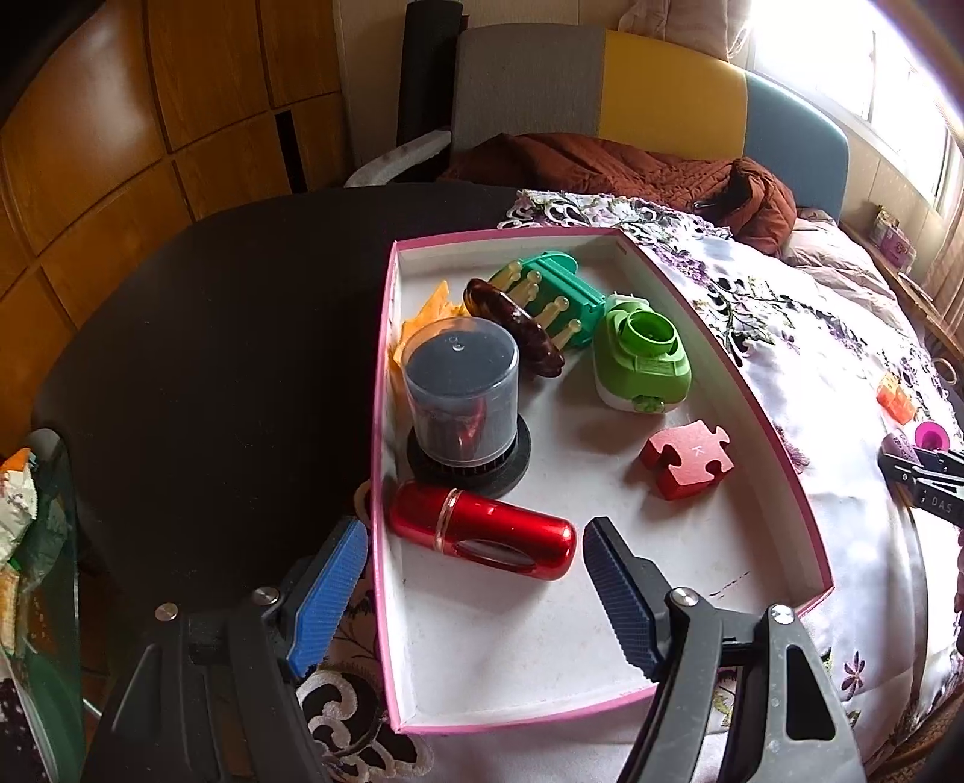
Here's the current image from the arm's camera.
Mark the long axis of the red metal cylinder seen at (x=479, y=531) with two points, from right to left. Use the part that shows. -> (x=574, y=555) and (x=386, y=503)
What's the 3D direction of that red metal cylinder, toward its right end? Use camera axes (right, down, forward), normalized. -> x=0.96, y=0.23, z=-0.15
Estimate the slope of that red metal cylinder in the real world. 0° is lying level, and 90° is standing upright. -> 4°.
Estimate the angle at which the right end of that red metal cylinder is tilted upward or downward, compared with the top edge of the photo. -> Down by 16°.
